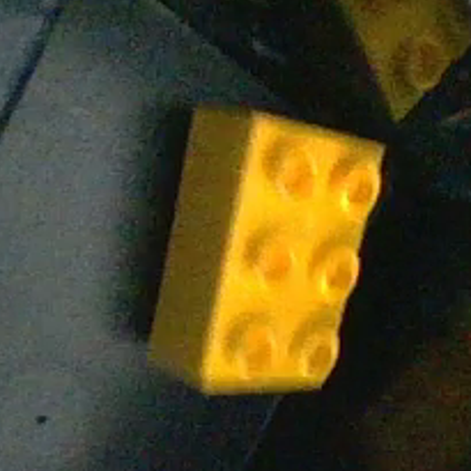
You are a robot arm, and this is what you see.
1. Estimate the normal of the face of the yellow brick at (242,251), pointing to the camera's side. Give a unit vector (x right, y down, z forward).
(0.46, 0.17, -0.87)
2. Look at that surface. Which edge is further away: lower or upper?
the lower edge
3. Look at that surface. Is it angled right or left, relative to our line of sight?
right
